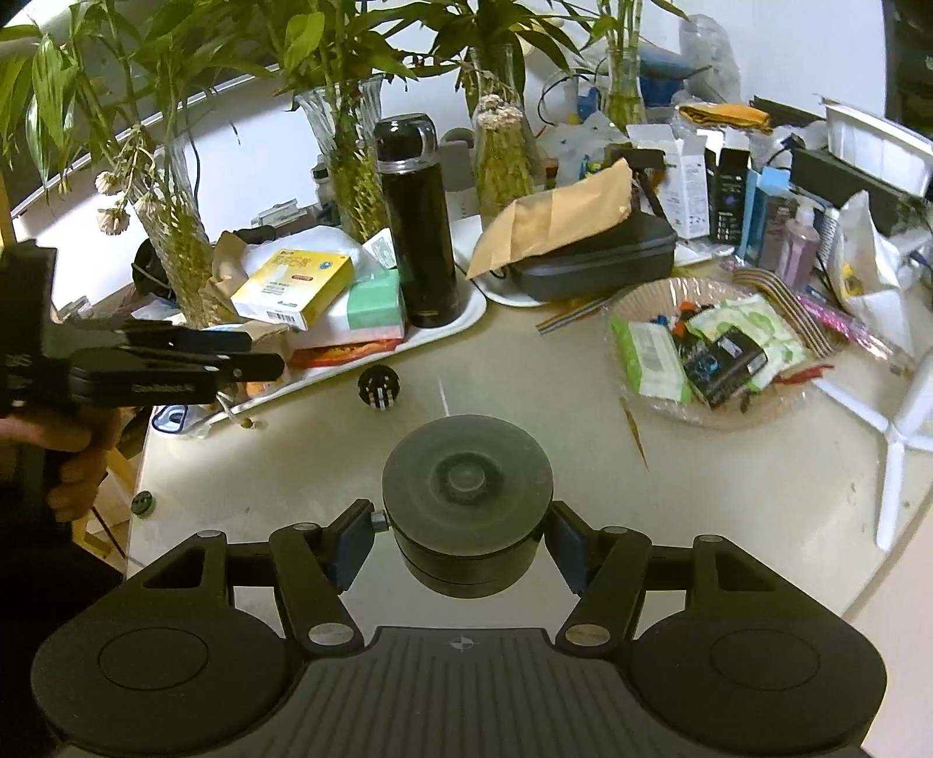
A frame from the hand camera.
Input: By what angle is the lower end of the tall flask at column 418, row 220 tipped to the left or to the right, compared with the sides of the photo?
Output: 9° right.
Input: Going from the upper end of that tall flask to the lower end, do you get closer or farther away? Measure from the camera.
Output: Farther away.
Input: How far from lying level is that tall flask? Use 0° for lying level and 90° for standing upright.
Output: 88°.
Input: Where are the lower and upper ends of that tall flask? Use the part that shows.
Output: column 437, row 327 and column 401, row 115
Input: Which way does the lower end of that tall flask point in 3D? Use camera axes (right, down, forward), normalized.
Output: (0.10, 0.73, 0.67)
